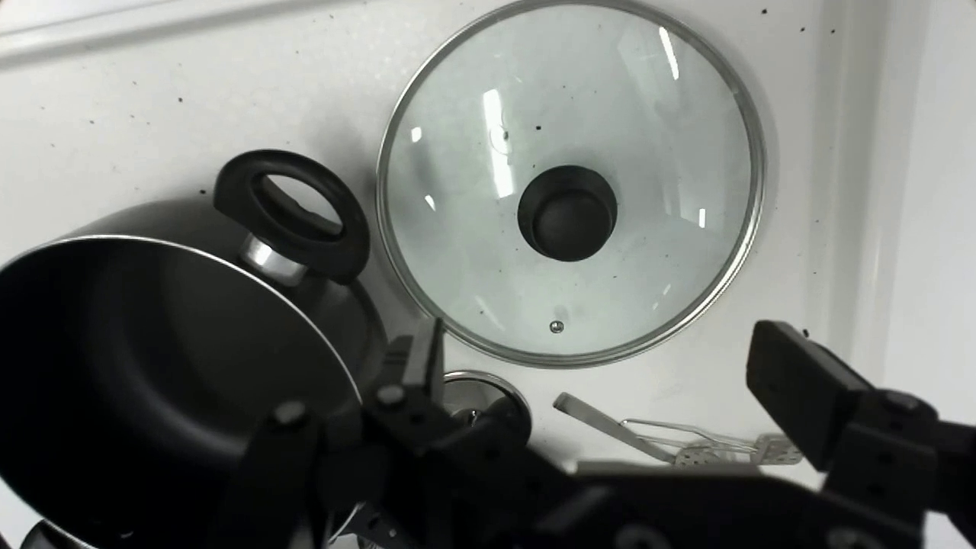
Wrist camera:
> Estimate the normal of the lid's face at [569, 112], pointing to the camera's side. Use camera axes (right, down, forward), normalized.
(-0.06, 0.39, -0.92)
